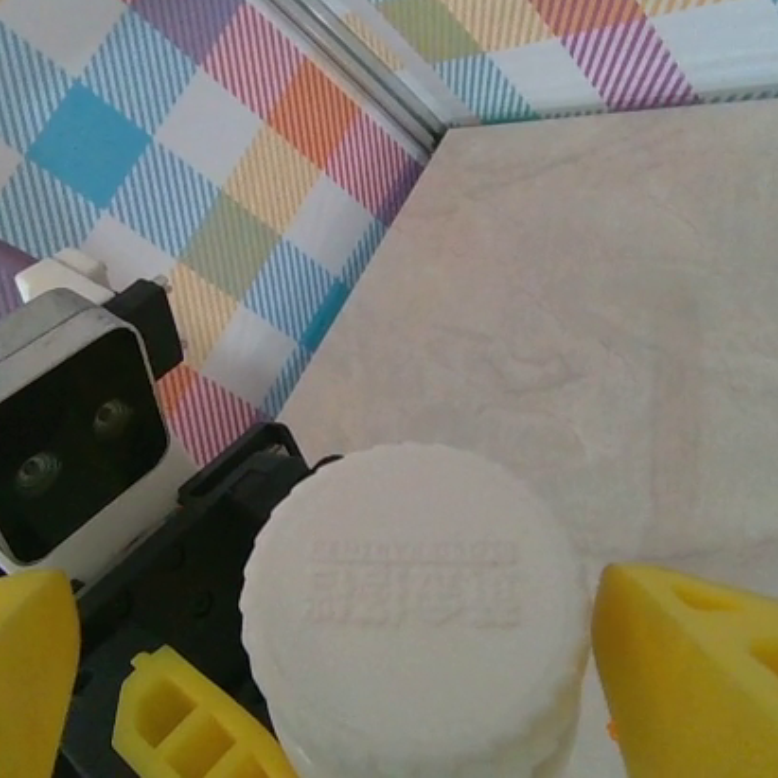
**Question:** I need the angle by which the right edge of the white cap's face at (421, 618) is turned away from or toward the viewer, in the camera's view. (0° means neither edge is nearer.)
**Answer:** 2° toward.

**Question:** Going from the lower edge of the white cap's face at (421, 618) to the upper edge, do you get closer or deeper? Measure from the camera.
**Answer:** Deeper.

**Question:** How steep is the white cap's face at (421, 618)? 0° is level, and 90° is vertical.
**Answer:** 36°.

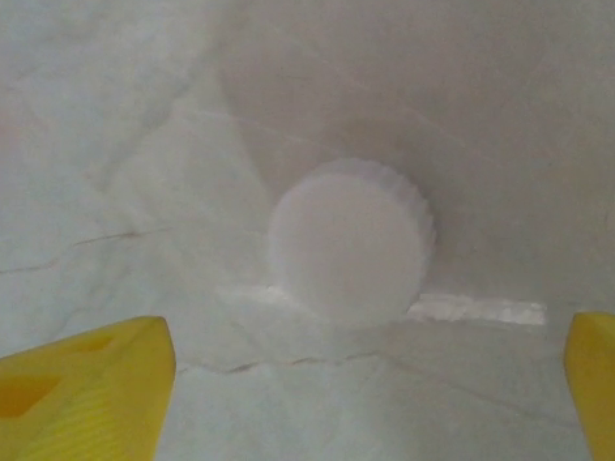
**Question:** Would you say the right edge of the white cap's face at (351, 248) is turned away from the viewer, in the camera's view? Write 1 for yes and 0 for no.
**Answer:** 0

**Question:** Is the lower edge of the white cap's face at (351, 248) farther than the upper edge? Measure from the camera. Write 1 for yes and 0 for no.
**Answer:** 1

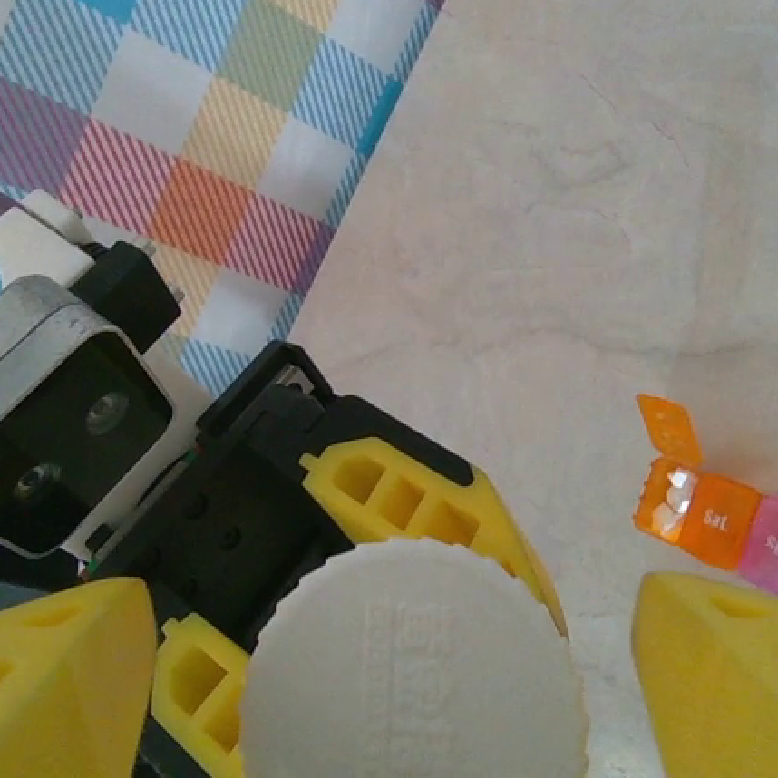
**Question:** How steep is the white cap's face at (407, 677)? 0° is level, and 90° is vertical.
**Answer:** 43°.

